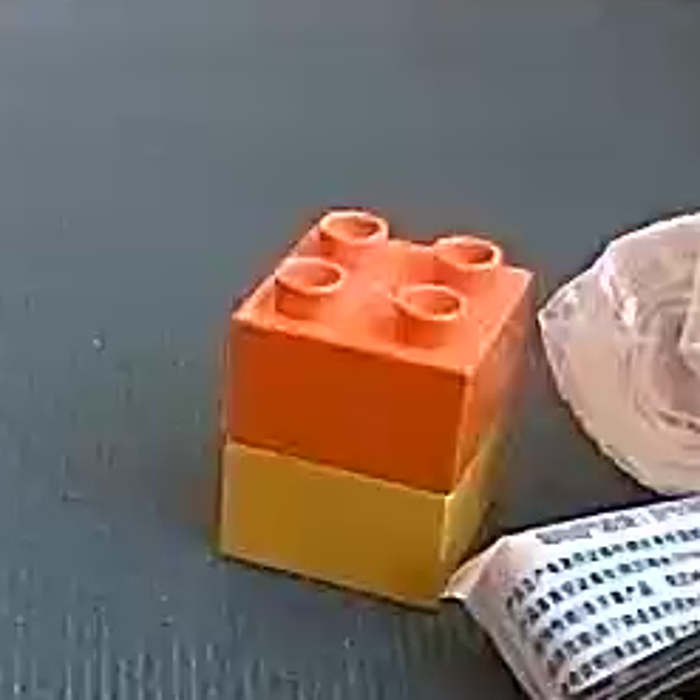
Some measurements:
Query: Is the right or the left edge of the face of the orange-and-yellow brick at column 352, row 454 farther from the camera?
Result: Left
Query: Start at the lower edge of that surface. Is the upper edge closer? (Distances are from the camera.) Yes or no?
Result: Yes
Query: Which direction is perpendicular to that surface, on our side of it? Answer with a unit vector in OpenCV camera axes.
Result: x=-0.32, y=0.43, z=-0.84
